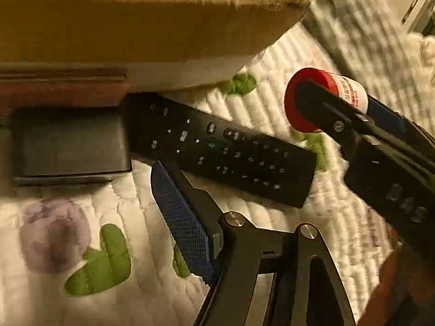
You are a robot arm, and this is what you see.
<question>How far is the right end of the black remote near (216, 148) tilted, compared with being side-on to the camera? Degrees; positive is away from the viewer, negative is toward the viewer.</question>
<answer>16</answer>
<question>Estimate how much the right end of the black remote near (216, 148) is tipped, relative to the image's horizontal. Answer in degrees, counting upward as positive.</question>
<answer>-21</answer>
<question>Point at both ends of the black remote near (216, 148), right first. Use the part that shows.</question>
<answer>(311, 185) and (118, 110)</answer>
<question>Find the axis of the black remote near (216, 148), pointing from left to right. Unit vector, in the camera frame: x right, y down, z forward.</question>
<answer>x=0.90, y=0.35, z=0.26</answer>
